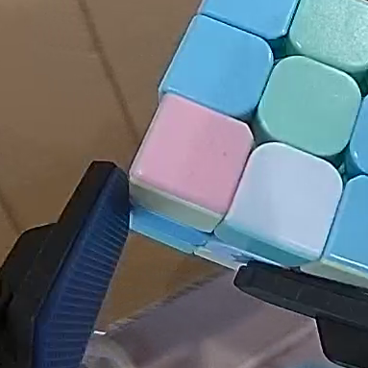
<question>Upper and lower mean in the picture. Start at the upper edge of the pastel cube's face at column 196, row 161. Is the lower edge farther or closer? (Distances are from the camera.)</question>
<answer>Closer.</answer>
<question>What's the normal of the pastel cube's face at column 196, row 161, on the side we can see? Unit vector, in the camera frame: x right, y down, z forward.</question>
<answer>[0.11, -0.34, -0.94]</answer>
